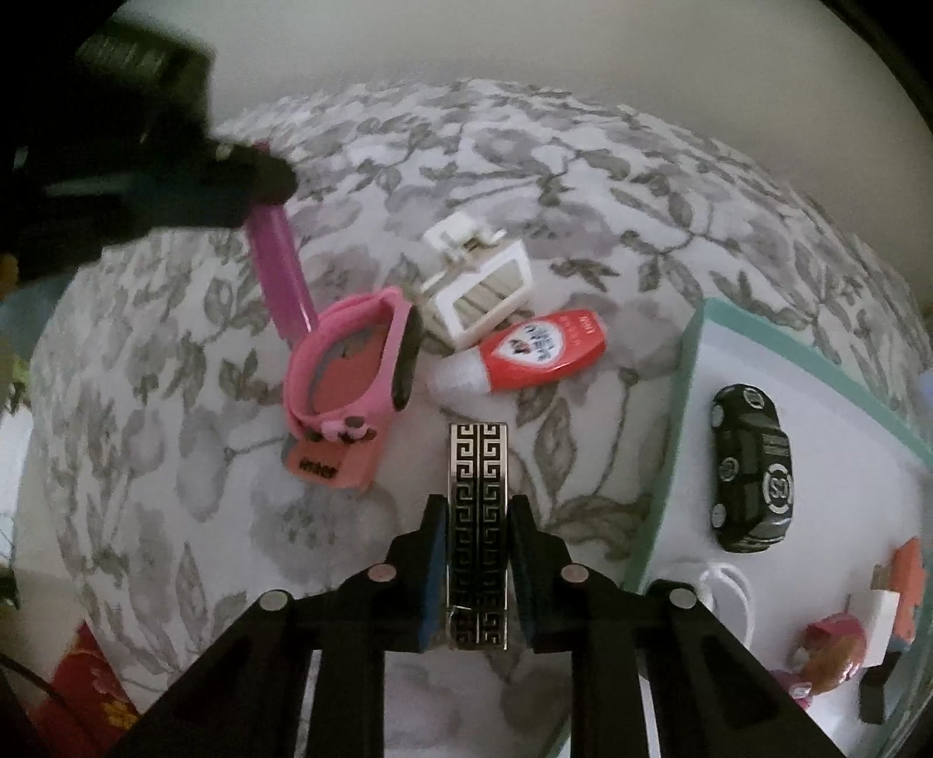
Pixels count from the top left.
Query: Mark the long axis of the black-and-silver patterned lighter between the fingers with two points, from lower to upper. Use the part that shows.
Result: 475,650 and 478,421
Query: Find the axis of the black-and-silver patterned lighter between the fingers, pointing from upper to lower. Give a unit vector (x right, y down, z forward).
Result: x=-0.02, y=0.93, z=-0.38
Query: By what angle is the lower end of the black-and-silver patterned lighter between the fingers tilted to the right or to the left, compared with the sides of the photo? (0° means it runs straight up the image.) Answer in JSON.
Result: {"direction": "left", "degrees": 1}
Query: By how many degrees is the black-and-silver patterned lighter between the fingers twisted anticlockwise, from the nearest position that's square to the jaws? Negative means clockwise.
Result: -1
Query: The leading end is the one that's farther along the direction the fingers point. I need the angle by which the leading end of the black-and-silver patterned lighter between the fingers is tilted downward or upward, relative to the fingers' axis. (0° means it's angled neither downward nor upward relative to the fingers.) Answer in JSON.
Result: {"direction": "up", "degrees": 58}
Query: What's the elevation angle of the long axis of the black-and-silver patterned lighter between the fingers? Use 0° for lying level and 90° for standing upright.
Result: 4°
